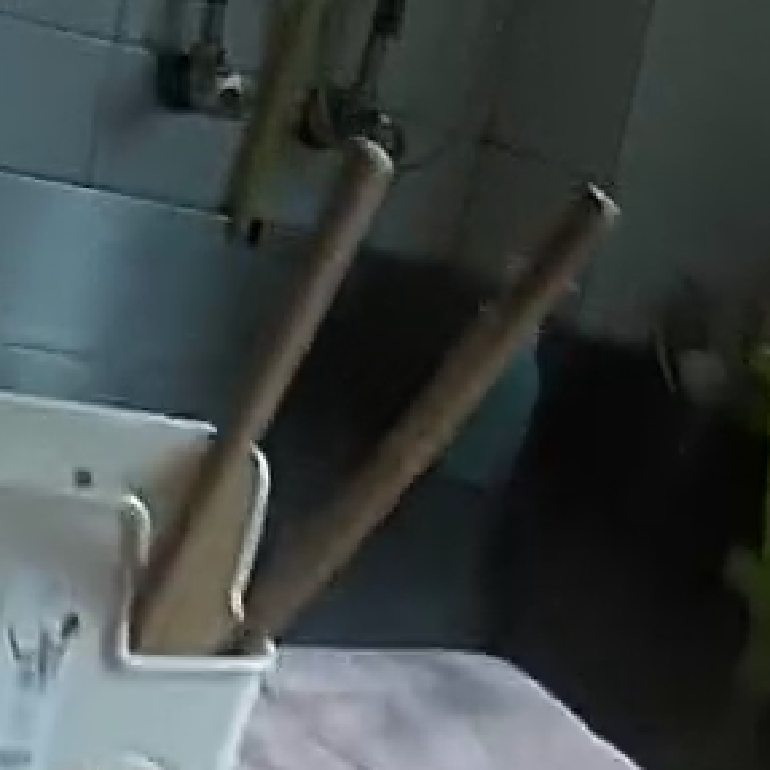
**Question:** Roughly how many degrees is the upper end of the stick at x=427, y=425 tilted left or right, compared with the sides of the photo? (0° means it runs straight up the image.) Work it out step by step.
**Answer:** Ends: upper x=605, y=194; lower x=241, y=654
Result: right by 38°

